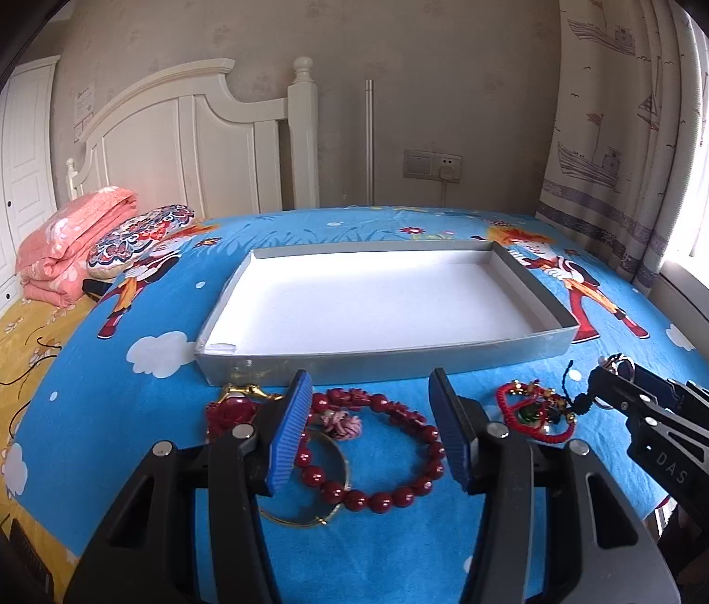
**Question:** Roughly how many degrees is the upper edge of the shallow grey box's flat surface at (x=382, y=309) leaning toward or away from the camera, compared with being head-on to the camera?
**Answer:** 51° away

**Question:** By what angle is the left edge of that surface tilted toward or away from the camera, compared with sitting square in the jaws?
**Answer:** 1° toward

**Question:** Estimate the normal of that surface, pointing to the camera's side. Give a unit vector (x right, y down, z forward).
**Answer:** (-0.01, -0.80, -0.60)

